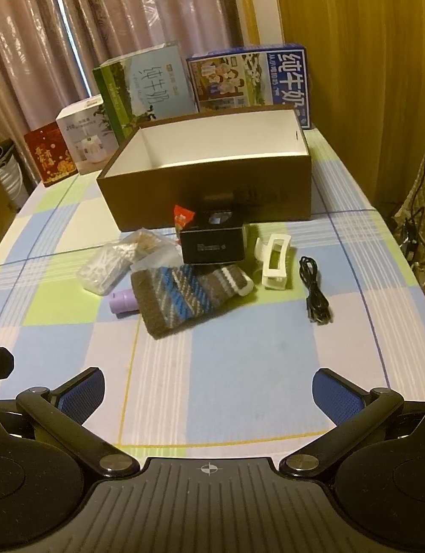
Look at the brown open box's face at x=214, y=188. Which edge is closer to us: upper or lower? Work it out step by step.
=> Normal (right, down, forward): (-0.11, 0.73, -0.67)
Result: The upper edge
